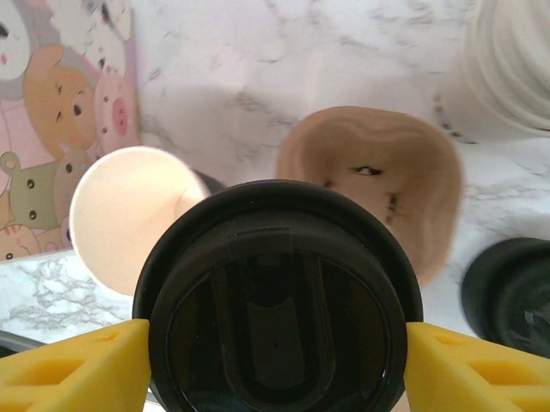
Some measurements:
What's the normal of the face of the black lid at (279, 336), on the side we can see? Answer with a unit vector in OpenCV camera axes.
(-0.01, 0.11, -0.99)
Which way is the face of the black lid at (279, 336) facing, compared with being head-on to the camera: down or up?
Down.
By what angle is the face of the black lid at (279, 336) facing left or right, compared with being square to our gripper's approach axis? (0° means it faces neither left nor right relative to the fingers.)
0 deg.
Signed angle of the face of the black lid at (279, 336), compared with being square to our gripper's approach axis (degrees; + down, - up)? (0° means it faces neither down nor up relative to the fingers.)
-19
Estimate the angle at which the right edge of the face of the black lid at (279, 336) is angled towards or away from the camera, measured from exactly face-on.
0 deg.
